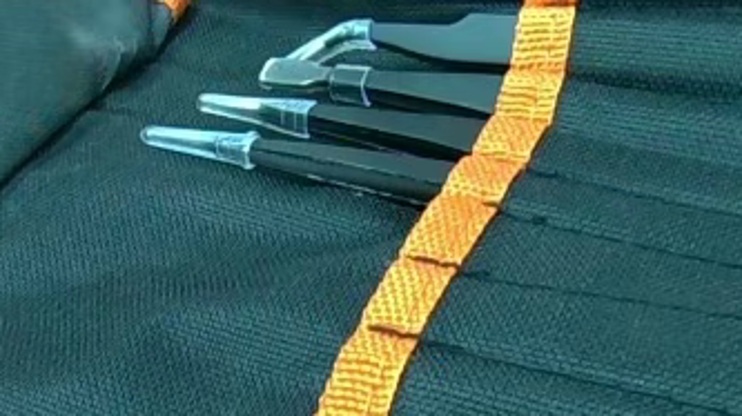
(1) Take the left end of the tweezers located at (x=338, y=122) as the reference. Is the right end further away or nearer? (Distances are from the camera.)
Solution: nearer
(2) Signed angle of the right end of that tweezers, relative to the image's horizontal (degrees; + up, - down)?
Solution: -8
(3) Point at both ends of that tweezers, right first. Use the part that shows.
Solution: (x=480, y=142) and (x=198, y=104)
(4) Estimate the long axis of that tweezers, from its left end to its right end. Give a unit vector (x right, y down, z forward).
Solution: x=0.93, y=0.17, z=-0.33
